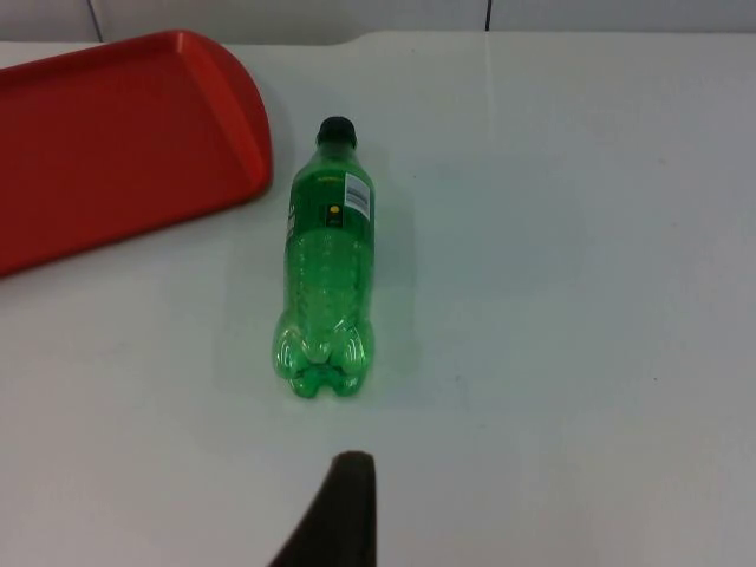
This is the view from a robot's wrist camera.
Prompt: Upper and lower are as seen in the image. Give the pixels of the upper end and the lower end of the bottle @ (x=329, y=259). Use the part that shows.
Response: (x=335, y=116) and (x=322, y=398)

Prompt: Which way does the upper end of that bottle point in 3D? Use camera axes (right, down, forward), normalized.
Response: x=0.00, y=-0.81, z=0.58

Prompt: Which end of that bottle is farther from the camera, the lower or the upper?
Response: Upper.

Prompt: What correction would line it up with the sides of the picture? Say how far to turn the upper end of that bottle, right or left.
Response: Turn it left by 3°.

